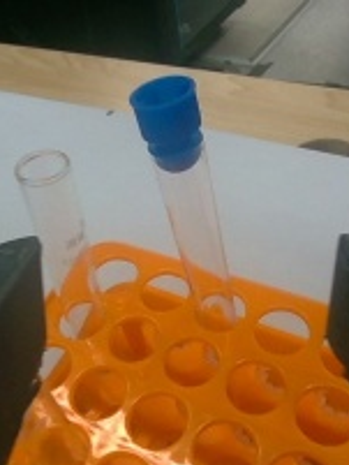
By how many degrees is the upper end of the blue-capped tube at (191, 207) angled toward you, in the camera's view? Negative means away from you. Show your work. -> Ends: upper (159, 78); lower (221, 329)
Axis, lower to upper (right, down, forward): x=-0.21, y=-0.71, z=-0.67
Result: 43
